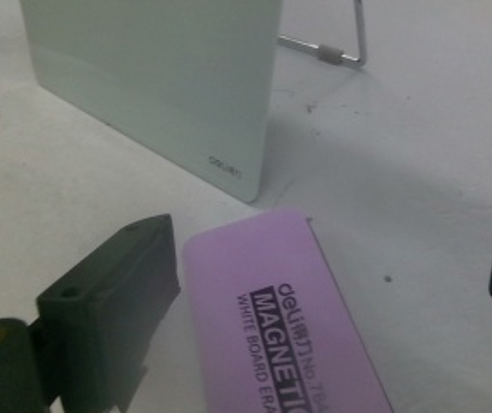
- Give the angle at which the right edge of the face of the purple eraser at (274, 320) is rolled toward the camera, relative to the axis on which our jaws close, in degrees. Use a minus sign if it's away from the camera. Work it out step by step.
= Normal (right, down, forward): [-0.18, -0.62, -0.76]
Line between the fingertips: [0.99, 0.01, -0.14]
Result: 5
